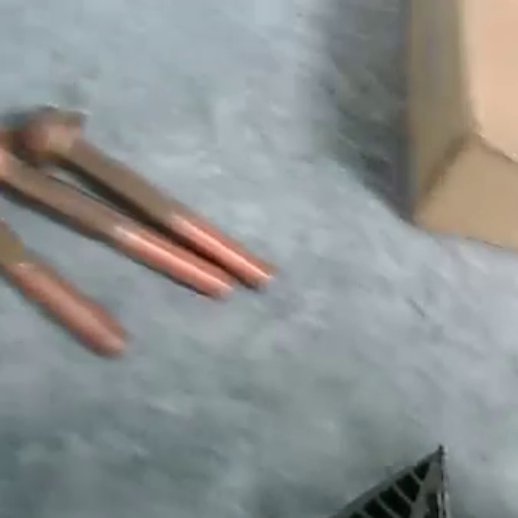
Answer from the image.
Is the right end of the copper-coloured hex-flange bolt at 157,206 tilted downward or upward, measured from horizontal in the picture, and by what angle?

downward by 34 degrees

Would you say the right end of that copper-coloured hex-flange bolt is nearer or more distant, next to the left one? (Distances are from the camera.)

nearer

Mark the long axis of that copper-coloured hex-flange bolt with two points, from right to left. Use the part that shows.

268,280 and 28,119

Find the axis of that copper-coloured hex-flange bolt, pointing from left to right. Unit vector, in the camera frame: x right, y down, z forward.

(0.82, 0.57, -0.09)

